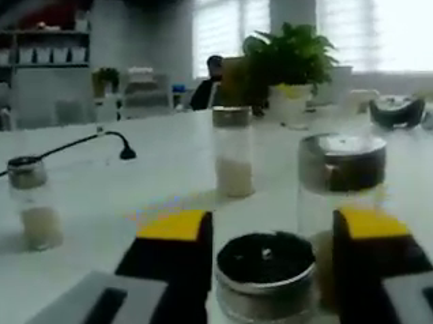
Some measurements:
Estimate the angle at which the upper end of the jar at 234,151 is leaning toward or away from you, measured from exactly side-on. 17 deg toward me
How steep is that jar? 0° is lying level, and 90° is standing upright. 89 deg
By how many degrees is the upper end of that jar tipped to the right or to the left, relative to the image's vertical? 3 deg to the left
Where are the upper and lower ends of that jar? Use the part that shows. 232,106 and 236,196
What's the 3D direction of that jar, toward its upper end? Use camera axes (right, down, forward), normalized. x=-0.05, y=-0.95, z=-0.32
